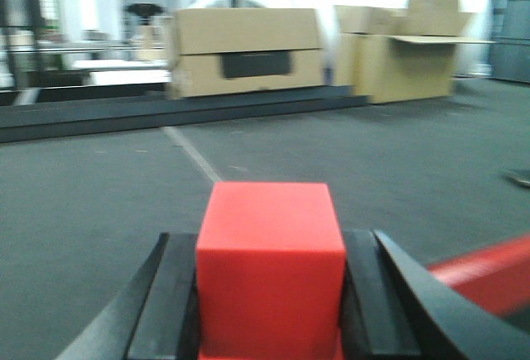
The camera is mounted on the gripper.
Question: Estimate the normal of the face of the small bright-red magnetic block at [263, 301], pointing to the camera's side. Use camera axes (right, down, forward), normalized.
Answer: (-0.01, 0.44, -0.90)

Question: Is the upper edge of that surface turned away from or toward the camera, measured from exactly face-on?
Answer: Toward the camera.

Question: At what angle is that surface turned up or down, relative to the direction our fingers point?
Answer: 0 deg.

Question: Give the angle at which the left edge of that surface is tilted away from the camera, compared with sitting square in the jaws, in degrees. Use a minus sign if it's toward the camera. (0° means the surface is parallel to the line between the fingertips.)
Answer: 1

